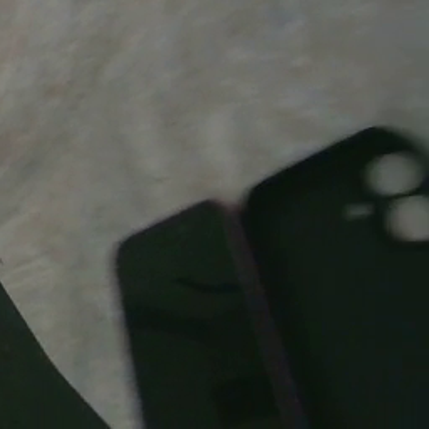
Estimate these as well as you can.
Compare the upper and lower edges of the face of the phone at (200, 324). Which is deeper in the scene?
the upper edge

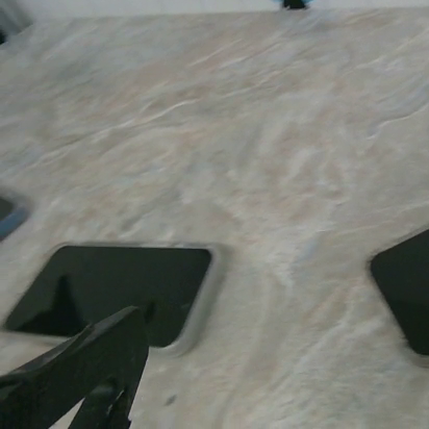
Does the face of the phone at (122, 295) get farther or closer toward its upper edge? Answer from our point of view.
farther

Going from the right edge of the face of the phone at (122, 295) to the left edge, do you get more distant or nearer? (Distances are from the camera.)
more distant

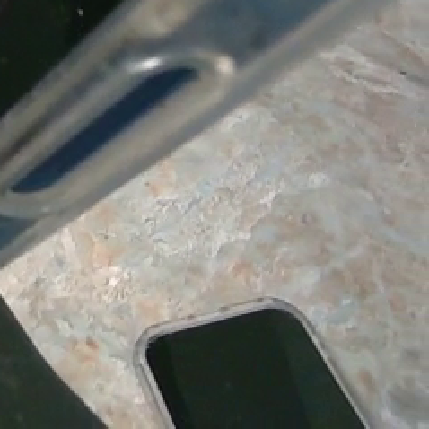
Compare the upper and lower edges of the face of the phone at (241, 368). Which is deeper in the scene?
the upper edge

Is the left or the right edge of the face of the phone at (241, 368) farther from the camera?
the right edge

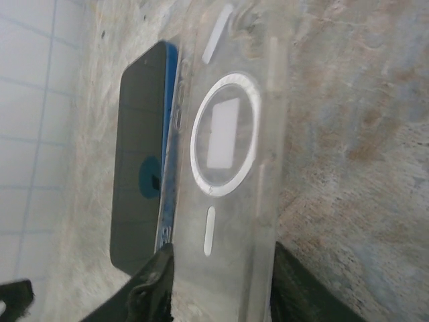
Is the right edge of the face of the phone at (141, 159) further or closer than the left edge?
closer

